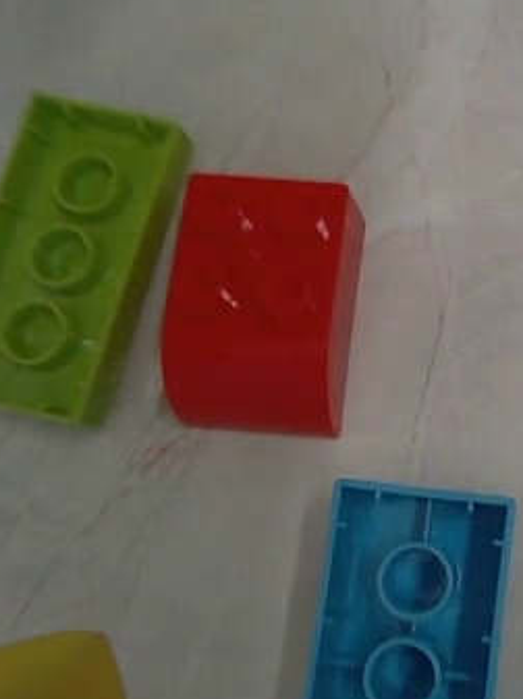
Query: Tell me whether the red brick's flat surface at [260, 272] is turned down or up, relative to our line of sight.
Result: up
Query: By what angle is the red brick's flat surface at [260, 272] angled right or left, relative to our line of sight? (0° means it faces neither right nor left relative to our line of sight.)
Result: left by 17°
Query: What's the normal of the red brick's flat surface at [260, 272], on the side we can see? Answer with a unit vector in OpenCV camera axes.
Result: x=-0.29, y=-0.19, z=-0.94
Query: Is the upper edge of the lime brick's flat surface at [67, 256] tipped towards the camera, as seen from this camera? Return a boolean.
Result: false
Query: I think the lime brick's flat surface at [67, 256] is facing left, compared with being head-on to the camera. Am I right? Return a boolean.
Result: true
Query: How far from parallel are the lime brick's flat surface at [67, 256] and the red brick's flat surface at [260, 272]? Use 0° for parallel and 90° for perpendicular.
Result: 2°
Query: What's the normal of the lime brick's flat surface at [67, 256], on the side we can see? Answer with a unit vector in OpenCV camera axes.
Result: x=-0.26, y=-0.22, z=-0.94
